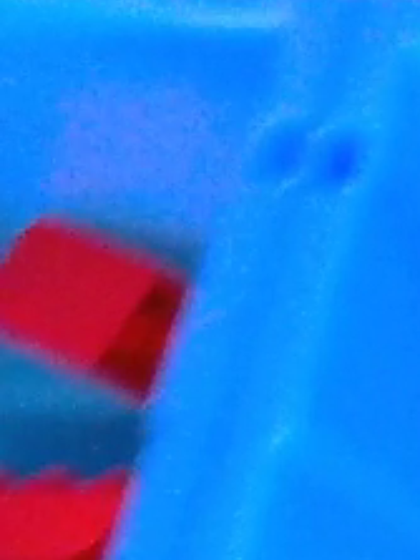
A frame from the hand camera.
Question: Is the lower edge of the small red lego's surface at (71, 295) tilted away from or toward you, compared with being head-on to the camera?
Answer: Toward

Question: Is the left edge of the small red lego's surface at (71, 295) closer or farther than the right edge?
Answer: Farther

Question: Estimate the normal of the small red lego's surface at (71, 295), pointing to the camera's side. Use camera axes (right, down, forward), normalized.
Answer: (-0.46, -0.42, -0.78)

